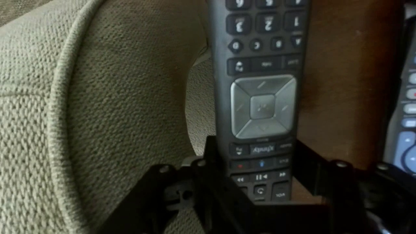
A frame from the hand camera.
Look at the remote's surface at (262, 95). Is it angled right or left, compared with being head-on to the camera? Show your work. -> Normal (right, down, forward): (0.10, 0.36, -0.93)
Result: right
